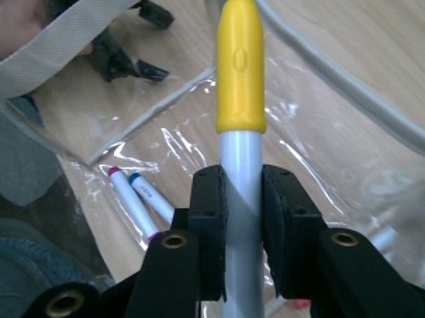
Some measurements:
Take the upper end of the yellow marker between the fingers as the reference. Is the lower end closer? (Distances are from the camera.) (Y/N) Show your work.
Ends: lower (242, 132); upper (240, 0)
Axis, upper to lower (right, down, forward): (0.00, 1.00, -0.07)
Result: Y
